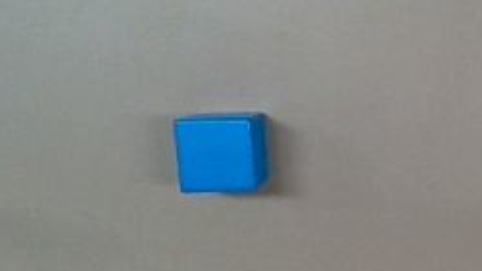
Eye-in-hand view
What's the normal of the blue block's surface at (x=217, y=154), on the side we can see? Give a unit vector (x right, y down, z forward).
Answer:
[-0.20, 0.08, -0.98]
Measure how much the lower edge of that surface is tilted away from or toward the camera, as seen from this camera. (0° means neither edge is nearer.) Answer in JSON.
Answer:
{"direction": "away", "degrees": 6}
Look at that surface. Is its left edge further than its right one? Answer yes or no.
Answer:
Yes.
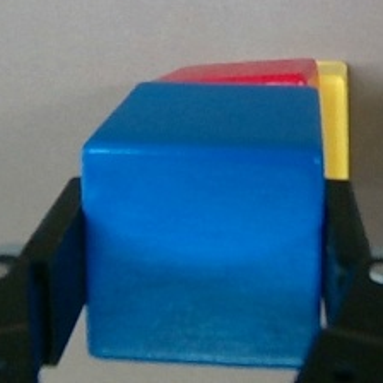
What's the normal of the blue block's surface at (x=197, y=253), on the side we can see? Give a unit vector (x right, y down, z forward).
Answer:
[-0.16, 0.31, -0.94]
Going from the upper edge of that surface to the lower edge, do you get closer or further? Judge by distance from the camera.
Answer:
Further.
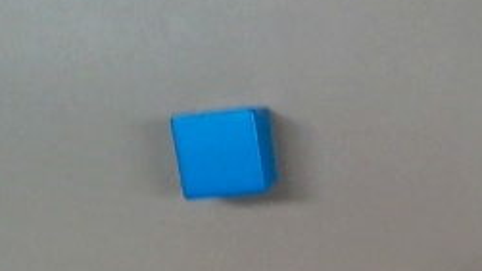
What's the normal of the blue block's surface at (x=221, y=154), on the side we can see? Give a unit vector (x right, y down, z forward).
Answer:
[-0.19, 0.03, -0.98]
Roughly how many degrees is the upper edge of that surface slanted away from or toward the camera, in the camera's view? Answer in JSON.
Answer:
{"direction": "toward", "degrees": 3}
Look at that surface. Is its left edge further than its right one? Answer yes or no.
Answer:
Yes.
